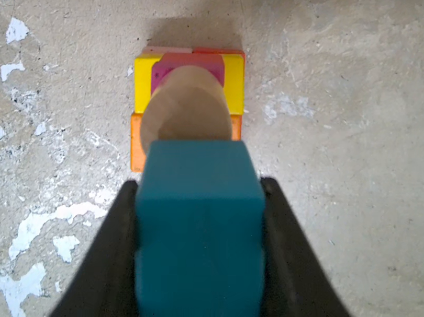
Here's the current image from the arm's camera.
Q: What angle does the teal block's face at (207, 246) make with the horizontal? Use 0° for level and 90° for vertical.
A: 7°
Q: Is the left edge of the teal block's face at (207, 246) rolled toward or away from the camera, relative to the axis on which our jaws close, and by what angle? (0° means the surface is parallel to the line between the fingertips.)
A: toward by 1°
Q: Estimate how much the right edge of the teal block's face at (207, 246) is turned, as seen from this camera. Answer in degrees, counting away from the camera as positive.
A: 4
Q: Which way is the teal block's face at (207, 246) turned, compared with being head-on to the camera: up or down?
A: down
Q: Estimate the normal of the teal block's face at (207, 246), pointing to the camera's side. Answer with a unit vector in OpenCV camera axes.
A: (0.08, 0.29, -0.95)
